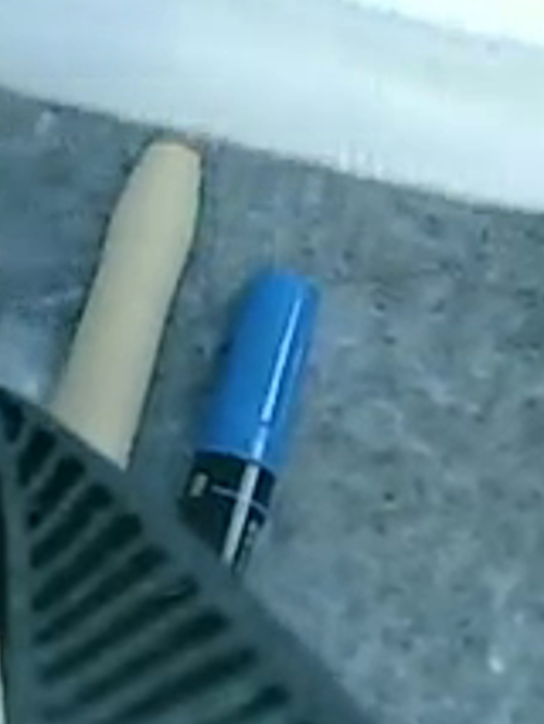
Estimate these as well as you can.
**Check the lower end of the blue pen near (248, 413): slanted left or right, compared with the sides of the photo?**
left

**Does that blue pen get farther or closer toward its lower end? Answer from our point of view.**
closer

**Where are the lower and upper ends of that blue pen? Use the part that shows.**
(208, 559) and (288, 271)

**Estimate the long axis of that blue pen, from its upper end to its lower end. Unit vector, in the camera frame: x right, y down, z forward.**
(-0.26, 0.90, -0.35)

